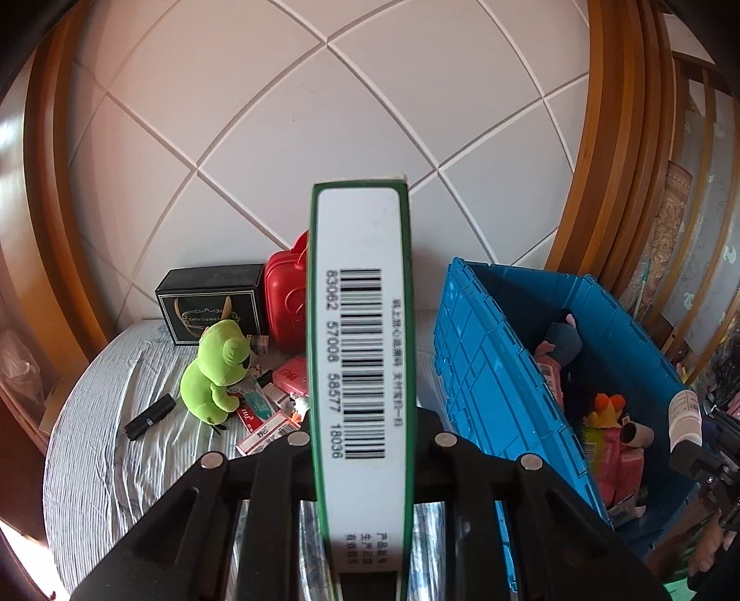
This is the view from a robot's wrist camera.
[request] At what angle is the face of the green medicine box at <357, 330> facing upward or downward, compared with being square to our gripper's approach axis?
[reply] up by 21 degrees
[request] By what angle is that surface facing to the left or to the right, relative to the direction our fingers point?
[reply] 0 degrees
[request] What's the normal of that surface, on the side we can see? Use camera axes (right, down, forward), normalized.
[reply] (0.02, -0.15, -0.99)
